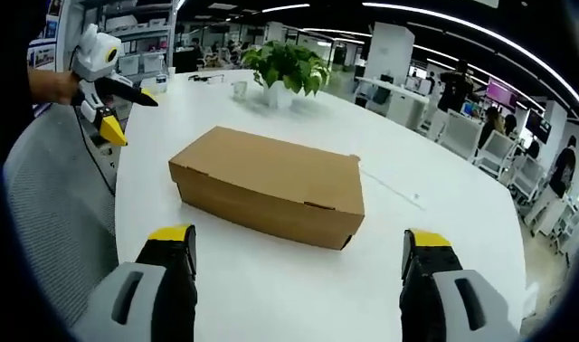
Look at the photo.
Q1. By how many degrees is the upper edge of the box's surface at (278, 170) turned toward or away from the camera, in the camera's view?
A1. 54 deg away.

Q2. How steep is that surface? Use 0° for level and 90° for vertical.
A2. 0 deg.

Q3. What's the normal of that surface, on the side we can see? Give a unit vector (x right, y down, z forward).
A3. [0.13, -0.80, -0.58]

